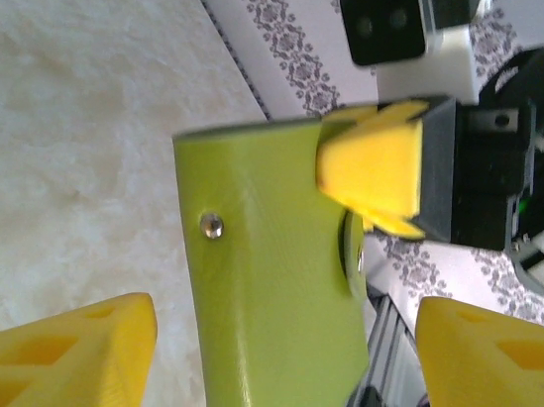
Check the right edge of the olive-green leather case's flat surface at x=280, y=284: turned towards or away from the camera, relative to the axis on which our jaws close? Away from the camera
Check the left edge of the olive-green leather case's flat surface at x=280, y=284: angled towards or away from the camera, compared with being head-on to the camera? Towards the camera
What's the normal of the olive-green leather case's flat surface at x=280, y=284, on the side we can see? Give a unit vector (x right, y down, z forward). [0.78, 0.04, -0.63]
